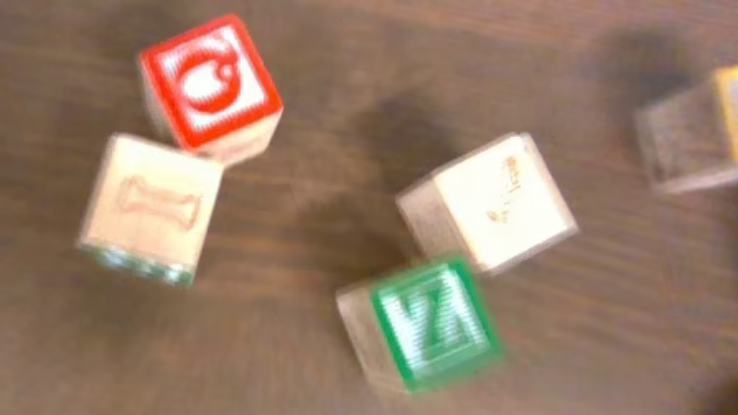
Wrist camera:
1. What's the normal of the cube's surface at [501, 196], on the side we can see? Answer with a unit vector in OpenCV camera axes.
[0.31, -0.17, -0.94]
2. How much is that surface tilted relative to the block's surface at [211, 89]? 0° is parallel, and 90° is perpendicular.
2 deg
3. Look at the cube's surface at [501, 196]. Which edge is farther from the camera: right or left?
right
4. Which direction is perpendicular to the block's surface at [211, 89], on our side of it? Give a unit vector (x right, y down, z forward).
[0.32, -0.20, -0.93]
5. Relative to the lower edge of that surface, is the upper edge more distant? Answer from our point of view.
yes
